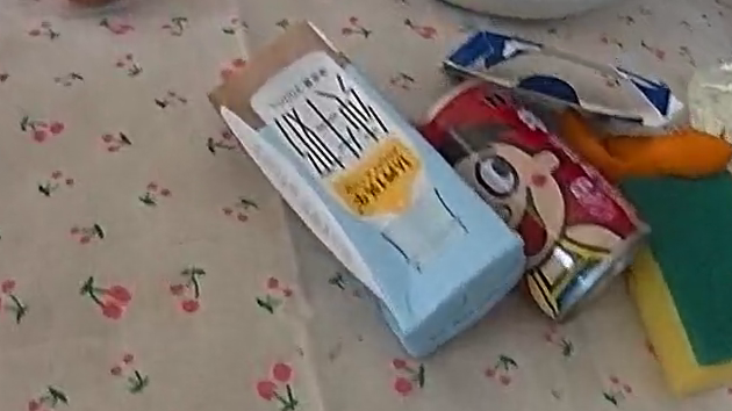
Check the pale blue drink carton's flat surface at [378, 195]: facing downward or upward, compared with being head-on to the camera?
up
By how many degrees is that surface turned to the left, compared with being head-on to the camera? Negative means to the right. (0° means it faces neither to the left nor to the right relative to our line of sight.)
13
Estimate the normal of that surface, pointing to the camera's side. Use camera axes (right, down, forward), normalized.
x=-0.22, y=-0.39, z=-0.89
